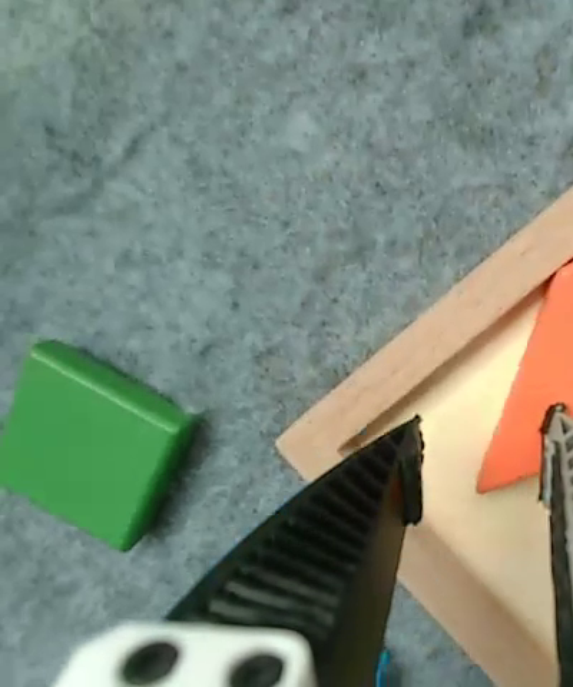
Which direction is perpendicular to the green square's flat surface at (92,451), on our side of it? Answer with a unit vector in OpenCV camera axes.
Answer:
x=-0.34, y=0.22, z=-0.92
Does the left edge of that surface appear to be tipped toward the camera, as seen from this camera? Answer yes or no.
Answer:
No
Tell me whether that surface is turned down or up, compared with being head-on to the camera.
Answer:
Down
